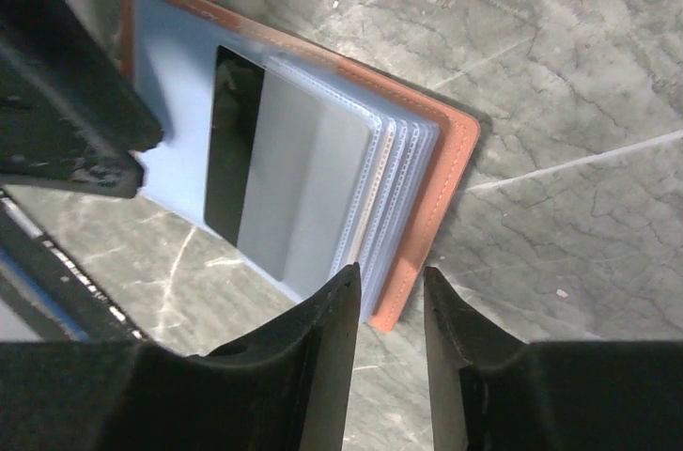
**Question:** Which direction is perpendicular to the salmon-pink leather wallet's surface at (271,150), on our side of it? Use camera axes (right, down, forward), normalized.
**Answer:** (-0.59, 0.33, -0.74)

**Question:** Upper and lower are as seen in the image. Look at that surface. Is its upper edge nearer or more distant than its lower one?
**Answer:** nearer

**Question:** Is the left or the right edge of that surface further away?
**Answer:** left

